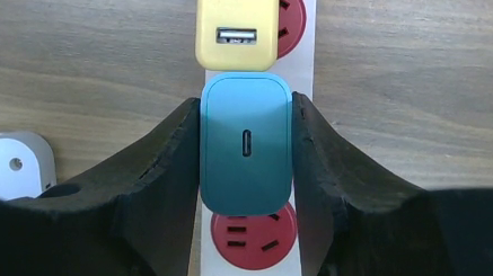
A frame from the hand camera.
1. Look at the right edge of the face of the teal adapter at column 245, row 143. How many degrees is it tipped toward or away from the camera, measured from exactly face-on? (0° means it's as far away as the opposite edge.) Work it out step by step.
Normal (right, down, forward): (0.00, 0.18, -0.98)
Result: 0°
